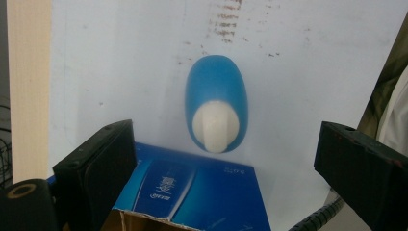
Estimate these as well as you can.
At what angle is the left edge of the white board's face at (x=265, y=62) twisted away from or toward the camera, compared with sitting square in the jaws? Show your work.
Normal (right, down, forward): (-0.07, 0.24, -0.97)
Line between the fingertips: (1.00, 0.00, 0.00)
Result: 4° away
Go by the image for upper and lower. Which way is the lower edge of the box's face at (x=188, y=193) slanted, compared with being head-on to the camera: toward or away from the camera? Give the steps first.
Normal (right, down, forward): (0.20, -0.95, -0.24)
Result: toward
